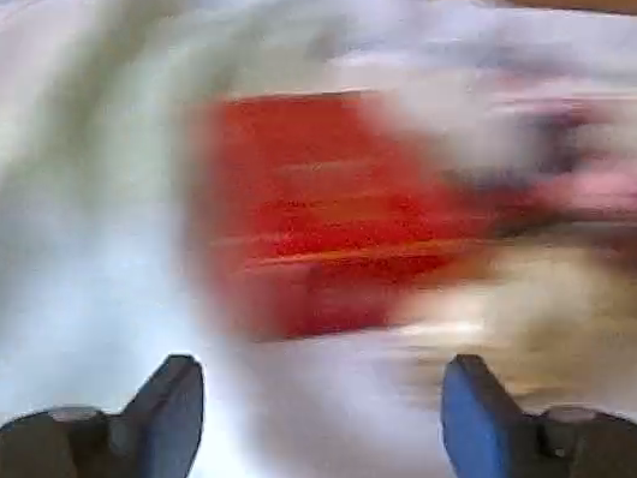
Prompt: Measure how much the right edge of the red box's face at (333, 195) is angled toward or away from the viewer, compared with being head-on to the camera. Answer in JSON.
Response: {"direction": "away", "degrees": 5}

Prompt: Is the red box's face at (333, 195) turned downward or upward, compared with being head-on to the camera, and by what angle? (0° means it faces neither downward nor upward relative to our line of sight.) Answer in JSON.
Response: {"direction": "up", "degrees": 57}

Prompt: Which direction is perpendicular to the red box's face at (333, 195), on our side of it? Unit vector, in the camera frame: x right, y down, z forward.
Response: x=0.04, y=-0.81, z=-0.59

